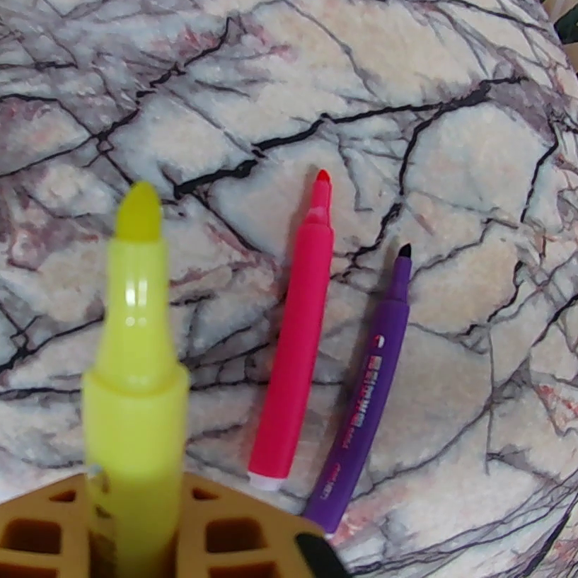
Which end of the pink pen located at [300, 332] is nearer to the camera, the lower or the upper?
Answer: lower
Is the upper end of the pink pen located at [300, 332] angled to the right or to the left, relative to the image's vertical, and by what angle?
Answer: right by 11°
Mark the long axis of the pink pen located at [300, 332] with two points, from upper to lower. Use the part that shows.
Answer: [322, 169] and [262, 489]
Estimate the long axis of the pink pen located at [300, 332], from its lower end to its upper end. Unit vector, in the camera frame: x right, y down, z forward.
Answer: [0.16, -0.96, 0.22]
